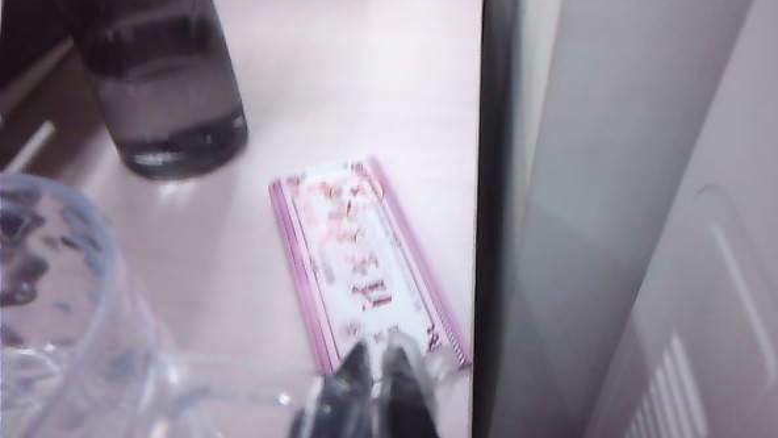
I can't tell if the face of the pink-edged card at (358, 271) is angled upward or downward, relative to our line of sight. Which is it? up
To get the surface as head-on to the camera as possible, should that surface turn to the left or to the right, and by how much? turn it 5 degrees right
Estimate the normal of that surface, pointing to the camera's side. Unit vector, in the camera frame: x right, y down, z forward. (-0.03, -0.63, -0.78)
